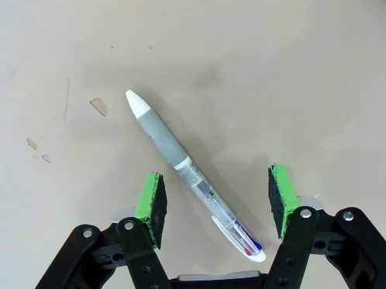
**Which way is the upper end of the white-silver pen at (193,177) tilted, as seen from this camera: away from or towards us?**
Towards us

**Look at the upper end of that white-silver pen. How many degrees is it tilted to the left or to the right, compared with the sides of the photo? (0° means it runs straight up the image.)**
38° to the left

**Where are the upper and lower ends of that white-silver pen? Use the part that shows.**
(128,90) and (261,261)

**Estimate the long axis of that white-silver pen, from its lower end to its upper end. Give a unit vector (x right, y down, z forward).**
x=-0.58, y=-0.79, z=-0.21

